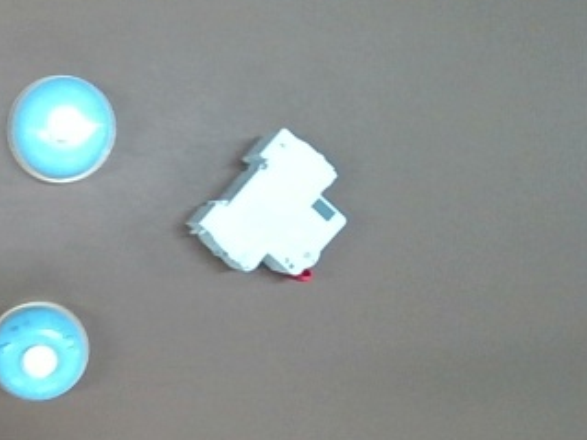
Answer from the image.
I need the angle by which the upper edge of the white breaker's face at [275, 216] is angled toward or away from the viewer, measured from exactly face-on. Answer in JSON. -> {"direction": "toward", "degrees": 1}
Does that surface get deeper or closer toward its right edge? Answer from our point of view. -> deeper
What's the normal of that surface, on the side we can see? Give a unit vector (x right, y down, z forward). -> (0.35, 0.02, -0.94)
